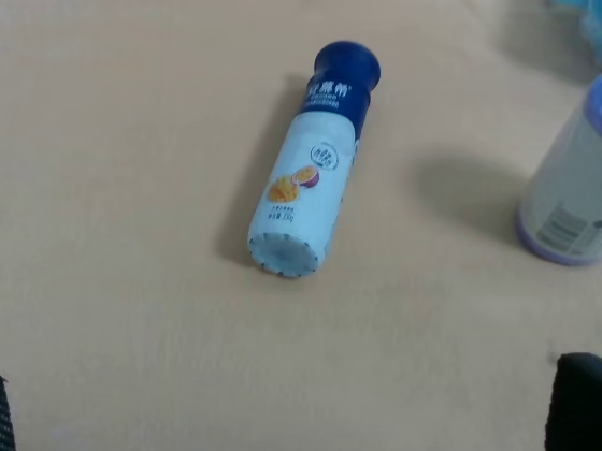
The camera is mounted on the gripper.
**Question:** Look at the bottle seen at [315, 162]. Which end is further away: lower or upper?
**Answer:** Upper

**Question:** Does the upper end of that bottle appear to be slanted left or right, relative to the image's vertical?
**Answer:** Right

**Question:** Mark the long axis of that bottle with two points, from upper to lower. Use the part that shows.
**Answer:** [356, 43] and [277, 274]

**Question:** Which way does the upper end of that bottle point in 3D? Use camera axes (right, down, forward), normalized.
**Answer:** x=0.26, y=-0.79, z=0.55

